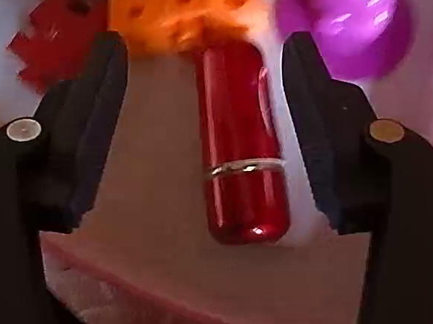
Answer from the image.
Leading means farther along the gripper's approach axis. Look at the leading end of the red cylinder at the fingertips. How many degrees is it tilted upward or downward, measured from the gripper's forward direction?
27° up
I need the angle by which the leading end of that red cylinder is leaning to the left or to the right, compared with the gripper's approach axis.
6° left
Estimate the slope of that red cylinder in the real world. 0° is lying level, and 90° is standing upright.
6°
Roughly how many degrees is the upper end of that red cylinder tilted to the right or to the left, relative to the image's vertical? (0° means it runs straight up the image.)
9° left
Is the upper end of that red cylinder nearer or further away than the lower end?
further away
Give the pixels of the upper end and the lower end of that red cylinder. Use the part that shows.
<222, 31> and <254, 244>
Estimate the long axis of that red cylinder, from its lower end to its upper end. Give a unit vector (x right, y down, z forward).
(-0.11, -0.95, 0.30)
